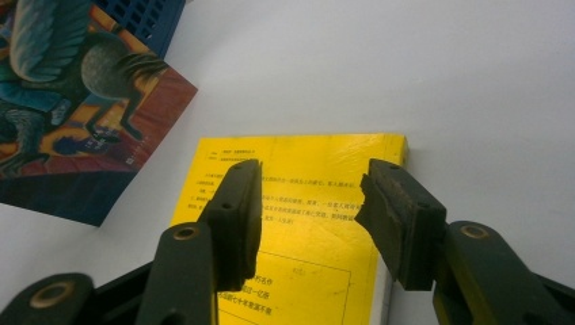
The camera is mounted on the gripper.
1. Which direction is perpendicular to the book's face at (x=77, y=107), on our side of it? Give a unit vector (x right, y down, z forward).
x=0.65, y=0.42, z=-0.63
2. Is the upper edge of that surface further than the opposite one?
no
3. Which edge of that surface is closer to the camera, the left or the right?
left
